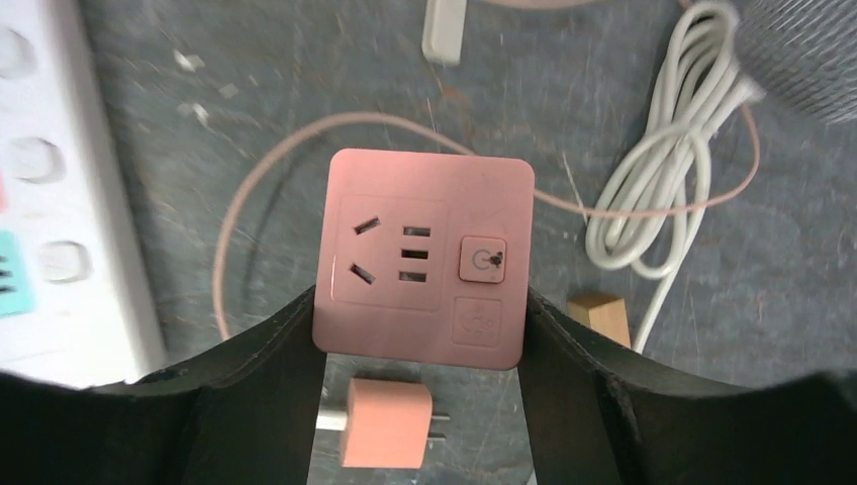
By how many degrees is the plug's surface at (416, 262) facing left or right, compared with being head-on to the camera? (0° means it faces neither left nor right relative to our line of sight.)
left by 5°
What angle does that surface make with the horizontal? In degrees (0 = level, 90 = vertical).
21°
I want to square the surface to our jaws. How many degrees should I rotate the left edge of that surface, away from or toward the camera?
turn it toward the camera by 4°
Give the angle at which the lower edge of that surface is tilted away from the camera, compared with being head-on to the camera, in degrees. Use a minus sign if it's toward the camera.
-1
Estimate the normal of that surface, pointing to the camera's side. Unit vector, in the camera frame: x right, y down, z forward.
(-0.07, -0.06, -1.00)
